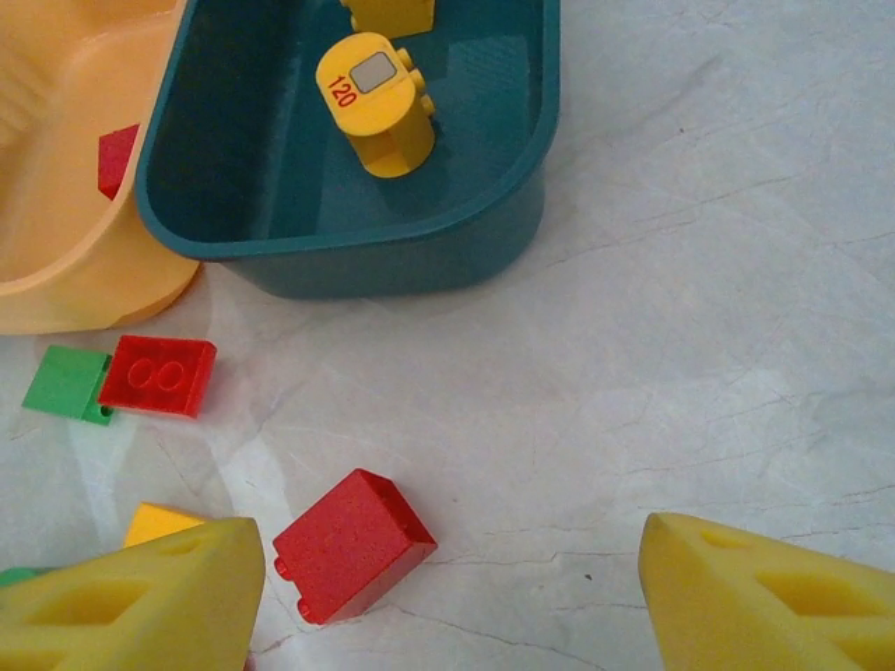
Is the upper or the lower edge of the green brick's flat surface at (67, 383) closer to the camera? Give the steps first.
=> Normal (right, down, forward): x=-0.25, y=-0.35, z=-0.90
Result: Lower.
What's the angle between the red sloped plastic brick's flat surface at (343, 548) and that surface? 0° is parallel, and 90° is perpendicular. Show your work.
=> Normal (right, down, forward): x=-0.25, y=-0.37, z=-0.90
Other normal: x=-0.25, y=-0.35, z=-0.90
Result: 1°.
